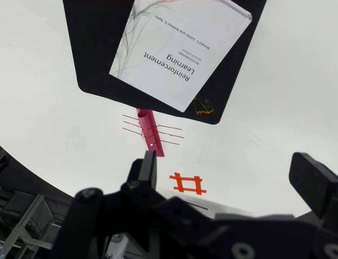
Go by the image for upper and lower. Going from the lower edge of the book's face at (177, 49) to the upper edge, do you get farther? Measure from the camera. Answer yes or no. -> No
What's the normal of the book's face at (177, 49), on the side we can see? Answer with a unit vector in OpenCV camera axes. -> x=-0.21, y=0.69, z=-0.69
